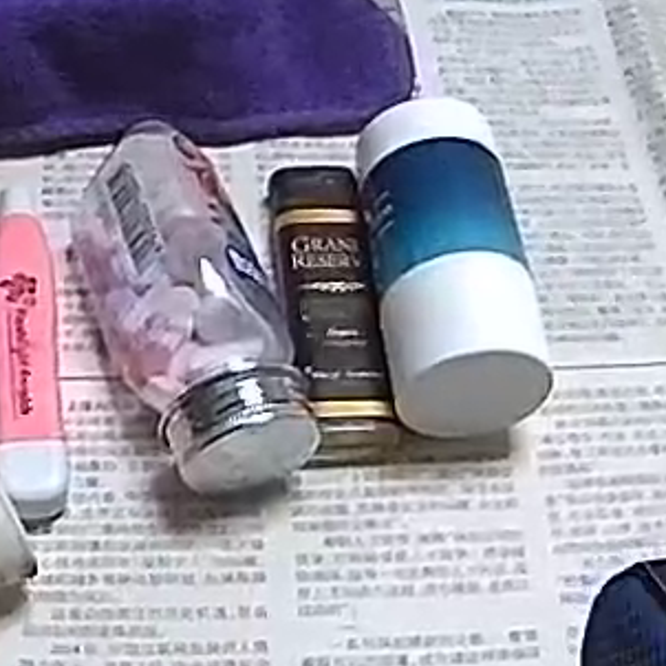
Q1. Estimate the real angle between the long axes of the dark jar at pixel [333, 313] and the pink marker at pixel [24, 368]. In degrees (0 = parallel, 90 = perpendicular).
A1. 0 degrees

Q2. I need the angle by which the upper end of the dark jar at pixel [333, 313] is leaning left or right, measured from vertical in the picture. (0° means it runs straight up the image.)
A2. 12 degrees left

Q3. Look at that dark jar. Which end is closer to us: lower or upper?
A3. lower

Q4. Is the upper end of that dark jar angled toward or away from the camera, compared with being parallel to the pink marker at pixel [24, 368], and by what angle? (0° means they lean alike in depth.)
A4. 0 degrees

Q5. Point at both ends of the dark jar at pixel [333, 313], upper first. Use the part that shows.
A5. [300, 163] and [363, 463]

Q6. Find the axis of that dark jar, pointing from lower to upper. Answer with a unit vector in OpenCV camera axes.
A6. [-0.17, -0.82, 0.55]

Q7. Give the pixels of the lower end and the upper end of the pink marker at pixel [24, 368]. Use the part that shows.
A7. [31, 528] and [16, 207]

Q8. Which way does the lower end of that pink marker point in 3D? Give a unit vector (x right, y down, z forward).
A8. [0.18, 0.82, -0.55]

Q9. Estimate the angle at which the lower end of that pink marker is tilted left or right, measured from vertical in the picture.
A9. 3 degrees right

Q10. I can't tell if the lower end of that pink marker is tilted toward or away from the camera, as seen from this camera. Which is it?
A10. toward

